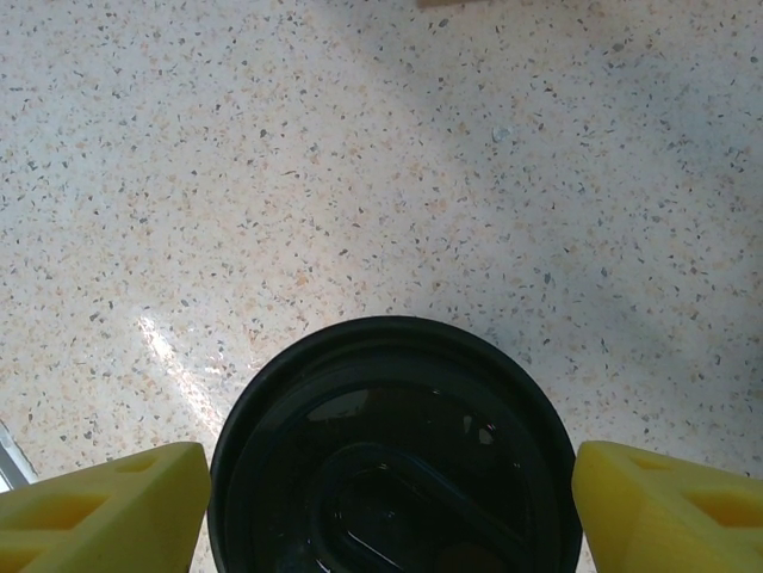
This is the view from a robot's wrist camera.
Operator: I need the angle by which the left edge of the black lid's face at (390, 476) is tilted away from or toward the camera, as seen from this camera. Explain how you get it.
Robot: Normal (right, down, forward): (-0.05, 0.00, -1.00)
Result: Away by 2 degrees
